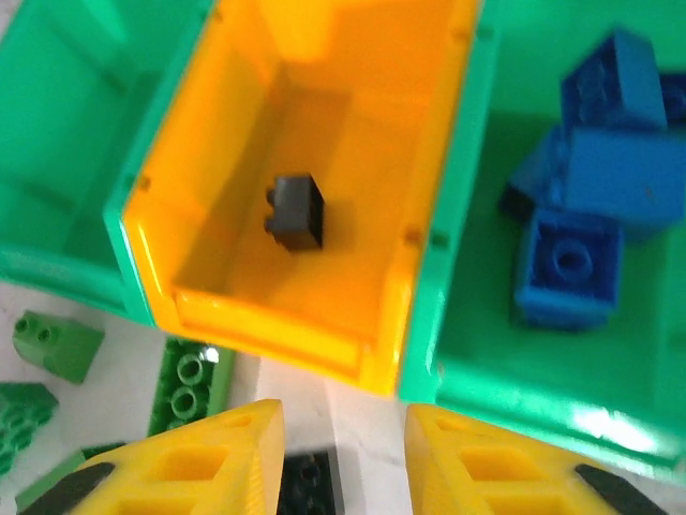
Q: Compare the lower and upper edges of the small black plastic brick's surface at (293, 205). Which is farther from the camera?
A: upper
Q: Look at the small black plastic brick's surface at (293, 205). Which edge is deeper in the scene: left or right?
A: left
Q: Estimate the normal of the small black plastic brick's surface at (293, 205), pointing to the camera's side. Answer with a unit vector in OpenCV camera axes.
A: (-0.20, -0.28, -0.94)
